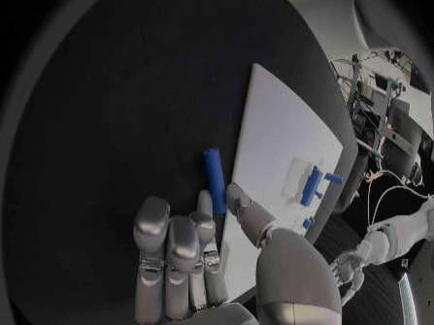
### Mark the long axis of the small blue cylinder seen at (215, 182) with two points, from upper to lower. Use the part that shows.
(210, 148) and (221, 215)

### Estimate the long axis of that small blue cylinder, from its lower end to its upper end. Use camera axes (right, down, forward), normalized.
(-0.17, -0.93, -0.32)

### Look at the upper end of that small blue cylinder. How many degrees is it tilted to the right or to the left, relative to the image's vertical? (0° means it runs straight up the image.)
9 deg left

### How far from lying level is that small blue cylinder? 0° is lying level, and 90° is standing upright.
5 deg

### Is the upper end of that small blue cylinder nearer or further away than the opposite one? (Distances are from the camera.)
nearer

